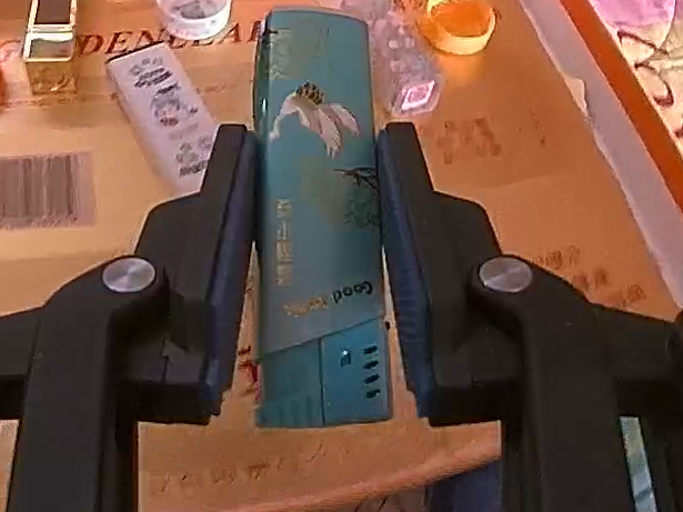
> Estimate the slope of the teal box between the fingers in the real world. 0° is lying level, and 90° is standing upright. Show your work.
Ends: upper (315, 8); lower (325, 427)
Axis, lower to upper (right, down, forward): x=-0.04, y=-0.99, z=0.15
Up: x=0.17, y=-0.41, z=-0.90
Result: 15 deg.
